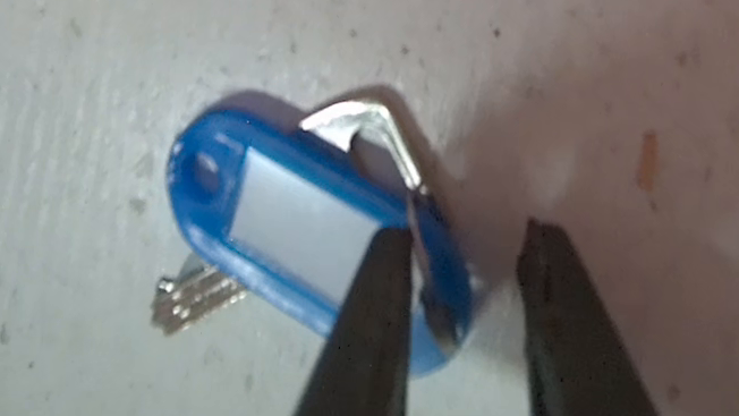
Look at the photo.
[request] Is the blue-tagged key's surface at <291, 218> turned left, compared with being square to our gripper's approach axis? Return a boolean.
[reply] true
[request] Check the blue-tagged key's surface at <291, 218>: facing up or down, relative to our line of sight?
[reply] down
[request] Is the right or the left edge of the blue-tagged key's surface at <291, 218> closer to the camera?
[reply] right
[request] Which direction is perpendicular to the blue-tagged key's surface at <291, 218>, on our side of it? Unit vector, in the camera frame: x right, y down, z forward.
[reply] x=-0.38, y=0.43, z=-0.82
